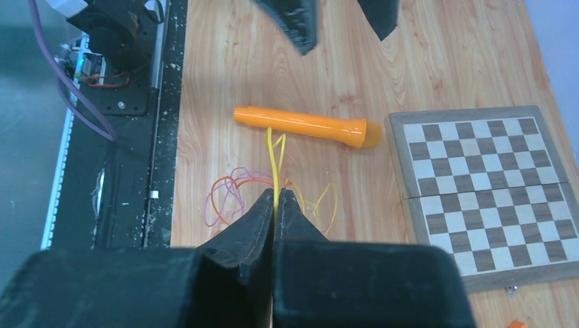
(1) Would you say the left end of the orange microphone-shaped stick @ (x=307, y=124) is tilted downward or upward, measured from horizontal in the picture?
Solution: upward
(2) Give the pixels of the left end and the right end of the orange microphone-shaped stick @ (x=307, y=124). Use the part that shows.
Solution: (x=234, y=112) and (x=381, y=137)
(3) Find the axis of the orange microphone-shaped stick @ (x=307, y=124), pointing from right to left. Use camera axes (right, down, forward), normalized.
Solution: [-0.99, -0.17, 0.01]
